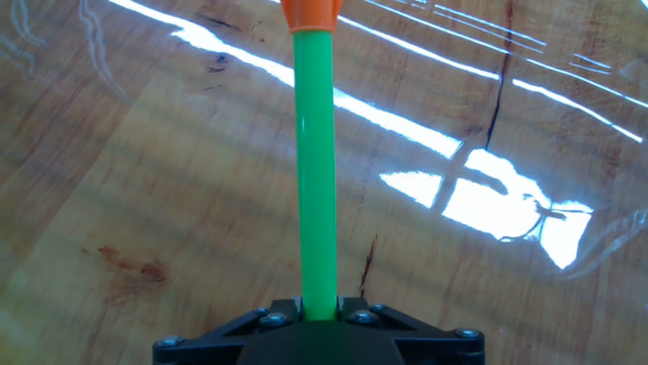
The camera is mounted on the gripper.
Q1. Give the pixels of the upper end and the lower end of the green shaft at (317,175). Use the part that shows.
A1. (313,30) and (320,320)

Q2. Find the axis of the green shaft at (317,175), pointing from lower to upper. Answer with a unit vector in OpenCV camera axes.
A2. [-0.03, -0.99, -0.10]

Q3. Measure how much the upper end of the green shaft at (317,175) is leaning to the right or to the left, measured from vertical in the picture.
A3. 2 degrees to the left.

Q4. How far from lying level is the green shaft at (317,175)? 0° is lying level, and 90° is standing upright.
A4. 28 degrees.

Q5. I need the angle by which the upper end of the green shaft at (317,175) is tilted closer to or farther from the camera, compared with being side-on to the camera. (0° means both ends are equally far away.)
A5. 5 degrees closer to the camera.

